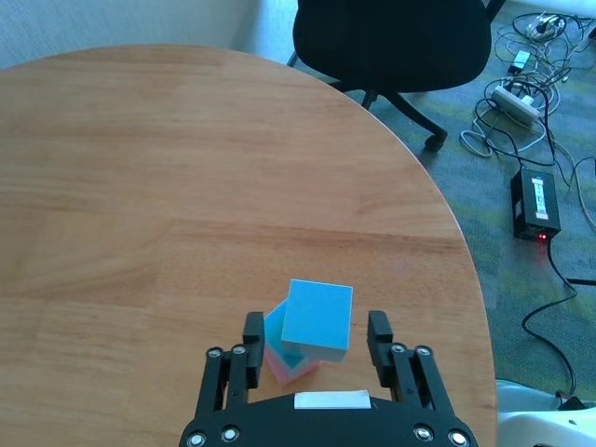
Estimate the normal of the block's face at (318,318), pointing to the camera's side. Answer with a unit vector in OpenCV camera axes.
x=0.01, y=-0.53, z=-0.85
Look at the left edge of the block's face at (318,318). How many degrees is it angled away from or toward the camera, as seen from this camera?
toward the camera by 3 deg
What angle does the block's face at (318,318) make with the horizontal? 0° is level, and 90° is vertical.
1 deg
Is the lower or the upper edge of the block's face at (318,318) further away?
the upper edge
